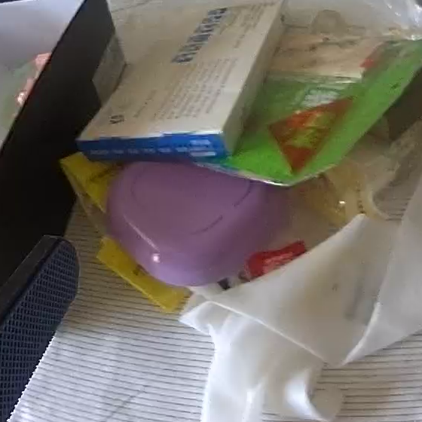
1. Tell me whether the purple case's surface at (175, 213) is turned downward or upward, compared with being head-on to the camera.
up
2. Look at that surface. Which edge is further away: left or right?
the left edge
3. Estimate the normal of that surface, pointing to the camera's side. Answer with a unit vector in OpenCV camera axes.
(-0.20, -0.46, -0.86)
